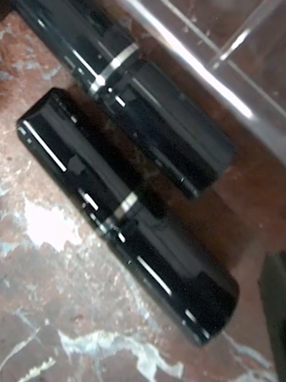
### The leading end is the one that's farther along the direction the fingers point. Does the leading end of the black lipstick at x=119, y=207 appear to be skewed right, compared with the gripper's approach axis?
Nope.

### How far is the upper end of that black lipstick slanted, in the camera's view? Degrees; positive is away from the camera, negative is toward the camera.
-7

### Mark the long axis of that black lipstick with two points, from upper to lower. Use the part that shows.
x=33, y=105 and x=223, y=328

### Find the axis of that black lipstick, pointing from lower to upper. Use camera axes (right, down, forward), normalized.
x=-0.70, y=-0.71, z=-0.12

